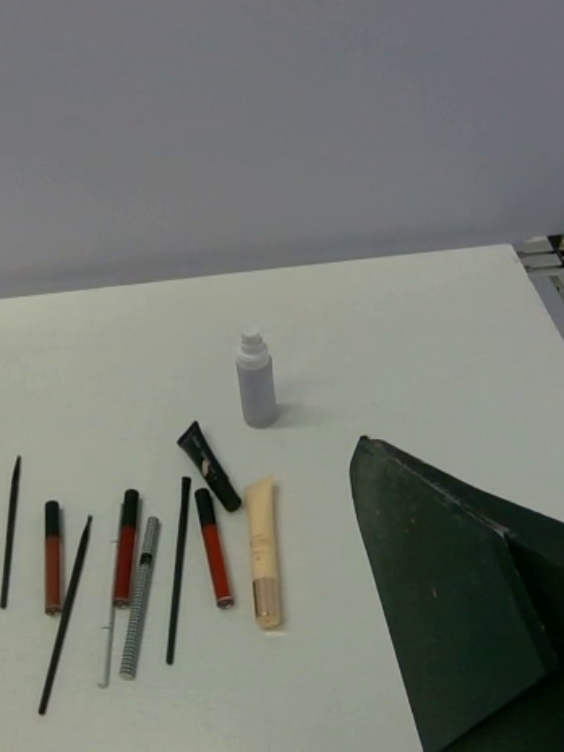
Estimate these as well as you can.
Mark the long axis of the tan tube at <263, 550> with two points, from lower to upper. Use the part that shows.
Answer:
<268, 628> and <258, 477>
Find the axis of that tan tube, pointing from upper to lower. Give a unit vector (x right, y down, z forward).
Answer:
[0.08, 0.67, -0.74]
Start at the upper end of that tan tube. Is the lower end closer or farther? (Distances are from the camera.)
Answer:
Closer.
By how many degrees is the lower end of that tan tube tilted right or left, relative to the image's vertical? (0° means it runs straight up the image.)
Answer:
Right by 4 degrees.
